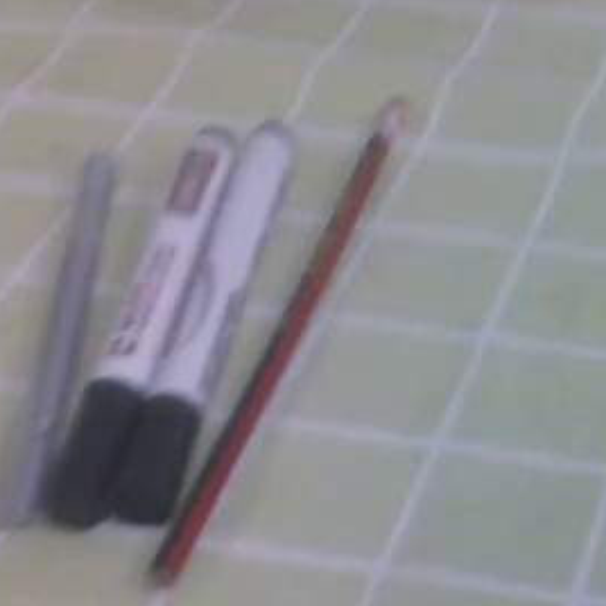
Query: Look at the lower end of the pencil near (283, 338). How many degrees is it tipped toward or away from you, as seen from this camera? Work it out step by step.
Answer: Ends: lower (158, 585); upper (404, 98)
Axis, upper to lower (right, down, forward): [-0.33, 0.67, -0.66]
Result: toward me by 42°
